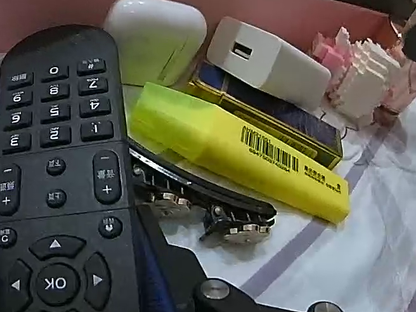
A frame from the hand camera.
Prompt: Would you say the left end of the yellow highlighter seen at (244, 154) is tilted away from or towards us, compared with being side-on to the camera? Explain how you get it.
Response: Ends: left (134, 102); right (350, 209)
Axis, right to left (right, down, forward): x=-0.88, y=-0.42, z=-0.22
Result: Towards.

